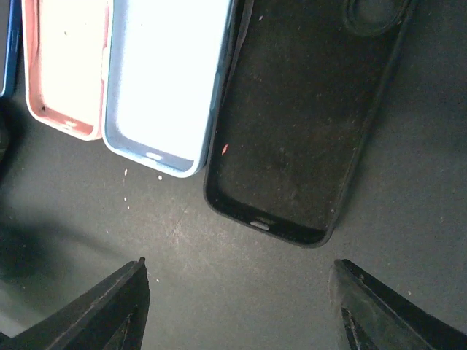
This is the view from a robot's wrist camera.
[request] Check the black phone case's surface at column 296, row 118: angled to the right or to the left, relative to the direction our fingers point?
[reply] left
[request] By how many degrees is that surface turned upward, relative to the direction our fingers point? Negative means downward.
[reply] 11
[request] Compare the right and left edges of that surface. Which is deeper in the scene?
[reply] left
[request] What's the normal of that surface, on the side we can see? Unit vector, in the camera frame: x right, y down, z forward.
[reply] x=-0.38, y=0.24, z=-0.89
